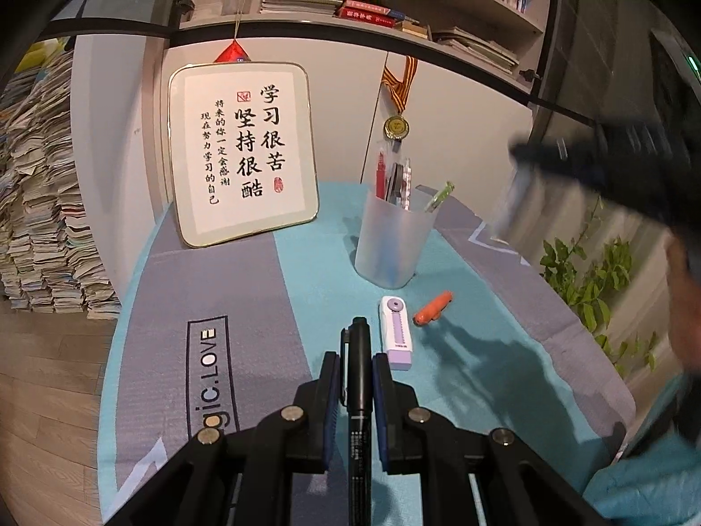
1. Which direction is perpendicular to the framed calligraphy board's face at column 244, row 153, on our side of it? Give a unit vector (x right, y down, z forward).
(0.57, 0.17, -0.80)
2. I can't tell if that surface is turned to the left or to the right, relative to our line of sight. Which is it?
To the right
